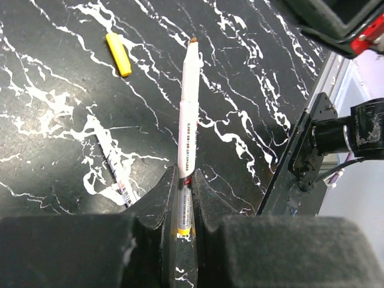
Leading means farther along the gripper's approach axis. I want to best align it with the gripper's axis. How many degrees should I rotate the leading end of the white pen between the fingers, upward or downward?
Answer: Turn it 65° down.
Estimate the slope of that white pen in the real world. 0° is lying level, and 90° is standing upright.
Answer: 28°.
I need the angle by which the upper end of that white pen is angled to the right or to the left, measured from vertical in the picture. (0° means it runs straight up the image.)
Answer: 3° right.
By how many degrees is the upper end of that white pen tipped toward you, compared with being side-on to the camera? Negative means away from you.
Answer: 27
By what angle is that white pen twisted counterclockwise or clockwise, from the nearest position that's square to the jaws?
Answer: 3° CW.
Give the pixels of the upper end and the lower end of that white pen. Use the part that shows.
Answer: (x=193, y=38) and (x=182, y=235)
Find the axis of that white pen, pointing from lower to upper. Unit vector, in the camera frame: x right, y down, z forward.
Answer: [0.06, -0.91, -0.41]
